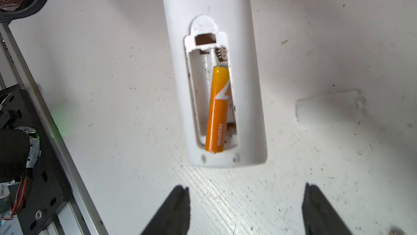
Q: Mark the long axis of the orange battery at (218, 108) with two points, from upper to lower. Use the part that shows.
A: (222, 66) and (214, 153)
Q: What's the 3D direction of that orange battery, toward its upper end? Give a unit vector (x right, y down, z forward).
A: (0.09, -0.99, -0.14)
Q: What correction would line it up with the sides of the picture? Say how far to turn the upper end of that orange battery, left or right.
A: turn it 5 degrees left
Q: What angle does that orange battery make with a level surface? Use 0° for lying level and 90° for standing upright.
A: 11 degrees
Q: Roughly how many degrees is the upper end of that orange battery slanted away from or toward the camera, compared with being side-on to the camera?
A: 6 degrees toward
